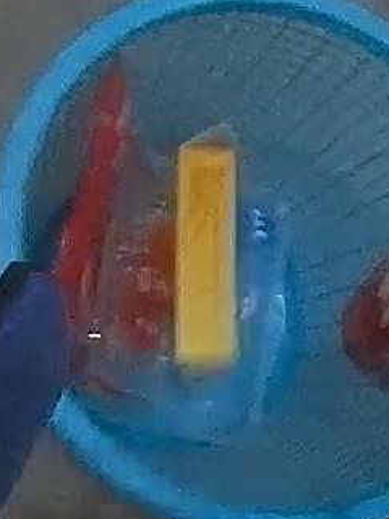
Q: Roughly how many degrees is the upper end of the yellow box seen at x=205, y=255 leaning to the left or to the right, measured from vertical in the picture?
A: 0 deg
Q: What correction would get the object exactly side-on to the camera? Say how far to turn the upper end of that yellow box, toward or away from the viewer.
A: turn it toward the viewer by 12 deg
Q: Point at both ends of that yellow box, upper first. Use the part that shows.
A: x=206, y=136 and x=205, y=374
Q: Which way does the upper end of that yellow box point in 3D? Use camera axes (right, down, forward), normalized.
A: x=0.02, y=-0.98, z=0.20
